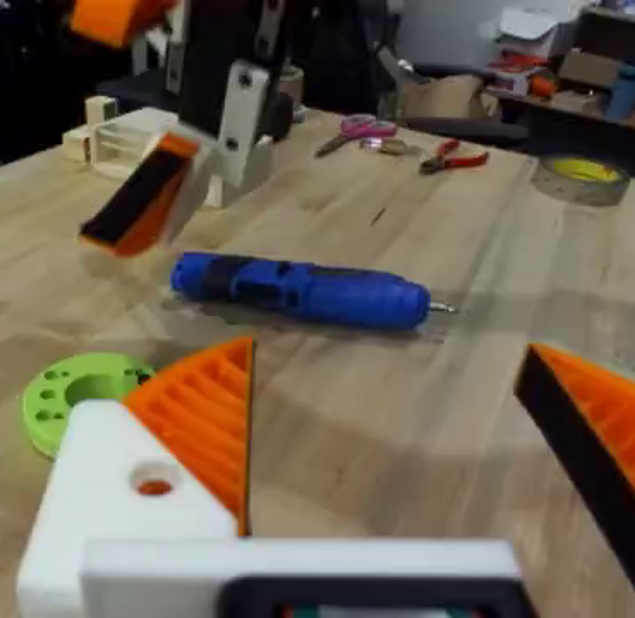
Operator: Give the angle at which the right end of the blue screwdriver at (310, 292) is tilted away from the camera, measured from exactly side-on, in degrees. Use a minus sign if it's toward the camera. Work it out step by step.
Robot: Ends: right (454, 315); left (172, 269)
Axis, left to right (right, down, forward): (0.98, 0.17, -0.07)
Result: -5
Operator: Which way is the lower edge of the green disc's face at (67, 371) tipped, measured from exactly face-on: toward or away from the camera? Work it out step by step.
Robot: Normal (right, down, forward): (0.14, -0.83, -0.54)
Result: Toward.
